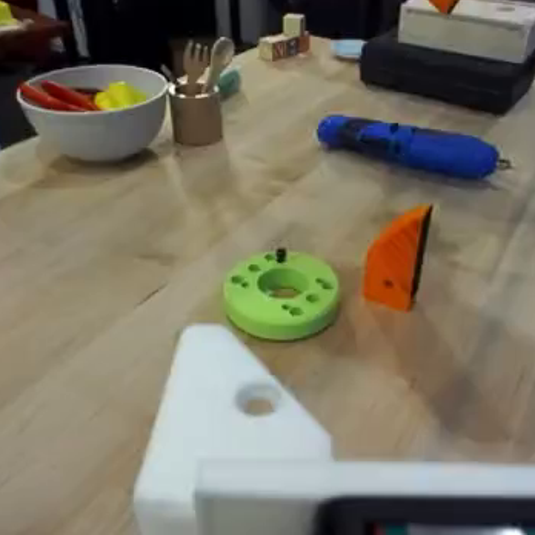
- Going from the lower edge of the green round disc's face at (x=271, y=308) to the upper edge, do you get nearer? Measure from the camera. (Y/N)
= N
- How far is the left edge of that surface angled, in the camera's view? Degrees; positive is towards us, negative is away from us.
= -1
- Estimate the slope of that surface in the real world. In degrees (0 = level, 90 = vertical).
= 1 deg
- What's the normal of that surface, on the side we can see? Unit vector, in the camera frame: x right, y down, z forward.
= (-0.02, -0.79, -0.62)
